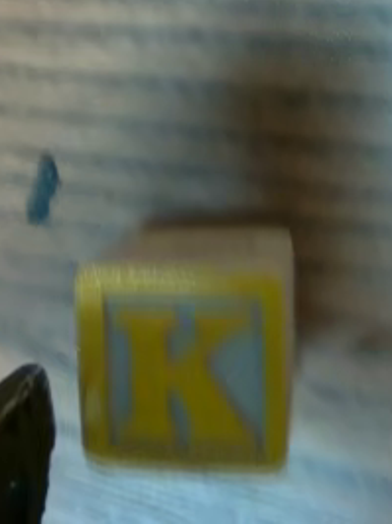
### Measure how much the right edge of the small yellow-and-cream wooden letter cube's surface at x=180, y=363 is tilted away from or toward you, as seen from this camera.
toward by 9°

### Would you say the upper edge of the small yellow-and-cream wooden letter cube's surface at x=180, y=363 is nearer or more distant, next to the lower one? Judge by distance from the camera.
nearer

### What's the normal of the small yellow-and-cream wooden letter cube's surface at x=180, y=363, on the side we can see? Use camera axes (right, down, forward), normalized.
x=-0.13, y=0.20, z=-0.97

